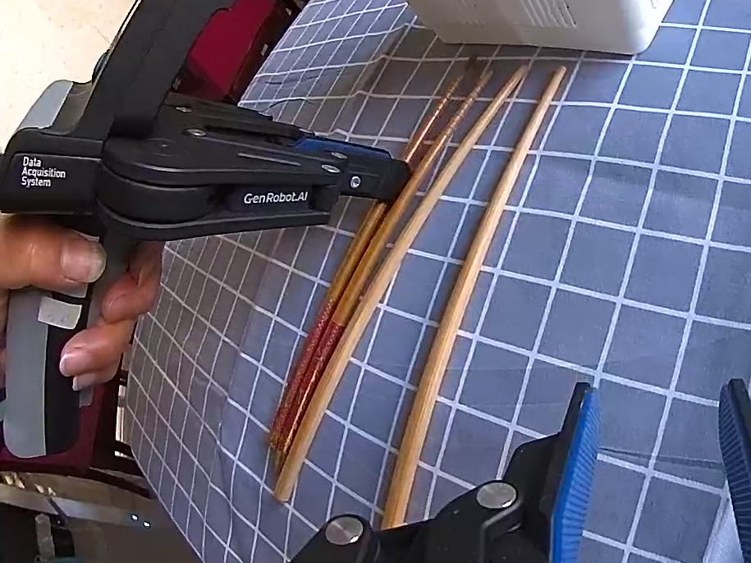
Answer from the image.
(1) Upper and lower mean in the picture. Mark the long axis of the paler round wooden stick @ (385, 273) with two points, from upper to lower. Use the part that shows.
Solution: (527, 64) and (280, 500)
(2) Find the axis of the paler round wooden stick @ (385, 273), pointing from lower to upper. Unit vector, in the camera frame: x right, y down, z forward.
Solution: [0.51, -0.86, -0.06]
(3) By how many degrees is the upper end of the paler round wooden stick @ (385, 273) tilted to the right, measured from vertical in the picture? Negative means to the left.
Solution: 29
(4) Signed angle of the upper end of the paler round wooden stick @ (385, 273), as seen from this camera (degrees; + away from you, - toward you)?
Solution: -3
